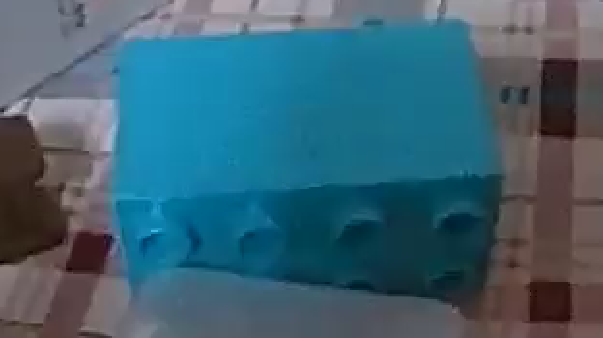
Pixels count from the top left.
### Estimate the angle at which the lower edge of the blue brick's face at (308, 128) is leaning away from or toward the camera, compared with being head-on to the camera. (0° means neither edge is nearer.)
Toward by 42°

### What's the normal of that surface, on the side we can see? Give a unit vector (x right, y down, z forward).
[-0.01, -0.65, -0.76]

